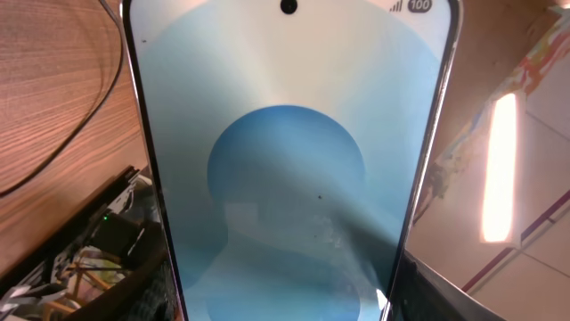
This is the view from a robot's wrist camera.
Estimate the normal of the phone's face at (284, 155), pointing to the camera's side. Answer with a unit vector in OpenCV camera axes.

(-0.03, 0.40, -0.92)

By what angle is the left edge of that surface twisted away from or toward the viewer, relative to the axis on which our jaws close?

1° away.

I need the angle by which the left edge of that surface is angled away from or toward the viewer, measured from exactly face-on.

2° away.

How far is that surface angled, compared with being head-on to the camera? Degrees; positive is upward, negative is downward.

-23

